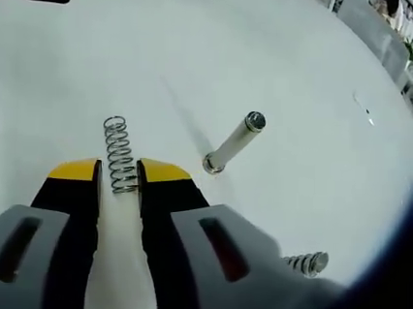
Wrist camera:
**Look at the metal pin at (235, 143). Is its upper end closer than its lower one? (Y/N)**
Y

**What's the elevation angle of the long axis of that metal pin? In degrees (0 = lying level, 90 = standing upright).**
87 degrees

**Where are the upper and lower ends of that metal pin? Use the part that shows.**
(261, 114) and (206, 170)

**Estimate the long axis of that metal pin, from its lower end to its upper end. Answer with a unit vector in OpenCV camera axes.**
x=0.37, y=-0.40, z=-0.84

